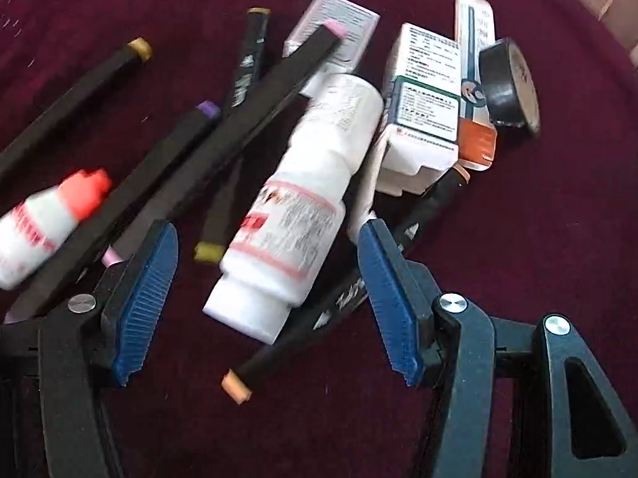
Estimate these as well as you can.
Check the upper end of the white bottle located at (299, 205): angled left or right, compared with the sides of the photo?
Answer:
right
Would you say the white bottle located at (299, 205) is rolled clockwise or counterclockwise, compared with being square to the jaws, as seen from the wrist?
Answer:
clockwise
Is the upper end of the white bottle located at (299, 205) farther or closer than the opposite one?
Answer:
farther
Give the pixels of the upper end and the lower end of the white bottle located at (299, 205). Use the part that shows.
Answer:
(356, 76) and (237, 330)
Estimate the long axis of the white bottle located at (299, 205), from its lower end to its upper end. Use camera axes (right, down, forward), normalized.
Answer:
[0.38, -0.88, 0.29]
